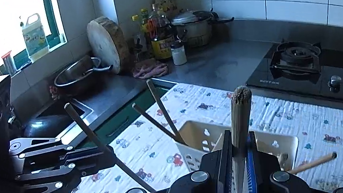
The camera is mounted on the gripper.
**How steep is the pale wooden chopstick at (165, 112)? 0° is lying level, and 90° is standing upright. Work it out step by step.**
Ends: upper (147, 79); lower (183, 145)
Axis, lower to upper (right, down, forward): x=-0.43, y=-0.84, z=-0.35
Up: x=-0.25, y=-0.83, z=-0.50
Result: 77 degrees

